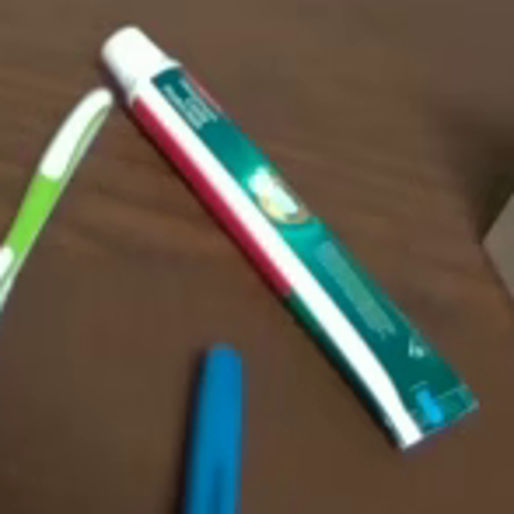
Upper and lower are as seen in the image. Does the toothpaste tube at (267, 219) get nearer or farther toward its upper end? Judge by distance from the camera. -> farther
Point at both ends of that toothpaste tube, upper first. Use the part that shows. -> (111, 37) and (447, 430)
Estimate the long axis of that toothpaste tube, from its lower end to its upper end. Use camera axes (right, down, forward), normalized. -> x=-0.61, y=-0.74, z=0.29
